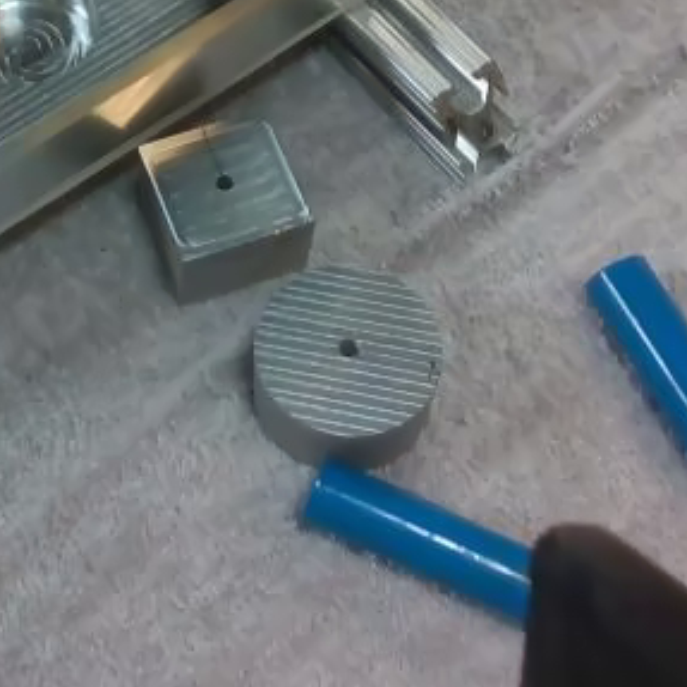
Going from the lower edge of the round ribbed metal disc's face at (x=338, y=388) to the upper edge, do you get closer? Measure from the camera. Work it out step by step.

Normal (right, down, forward): [0.07, -0.39, -0.92]
Result: No.

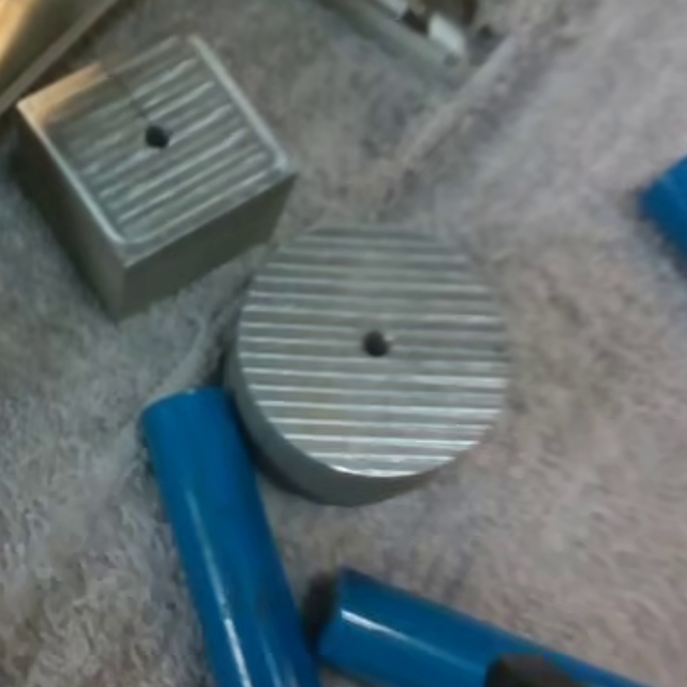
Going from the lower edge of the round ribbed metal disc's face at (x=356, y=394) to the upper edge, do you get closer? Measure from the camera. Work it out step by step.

Normal (right, down, forward): [0.20, -0.35, -0.91]
Result: No.

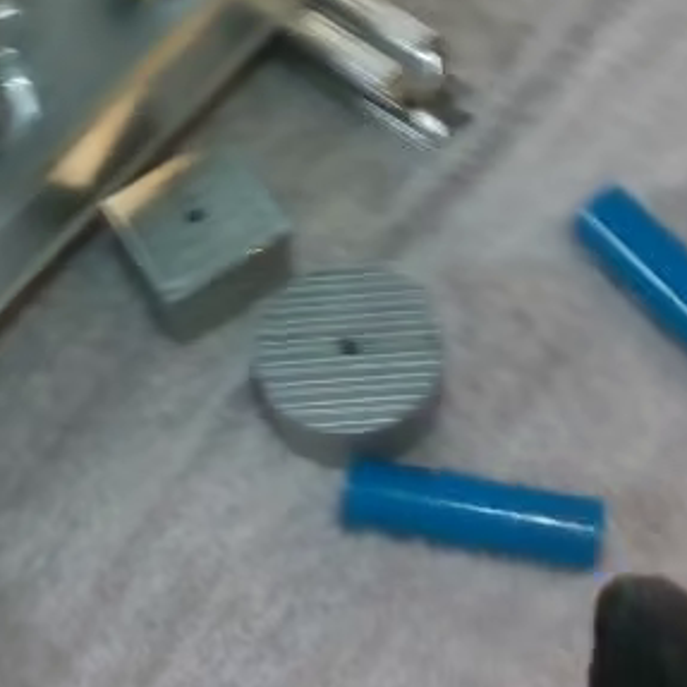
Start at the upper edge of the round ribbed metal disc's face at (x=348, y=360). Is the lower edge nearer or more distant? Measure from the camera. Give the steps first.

Normal (right, down, forward): [-0.08, -0.39, -0.92]
Result: Nearer.

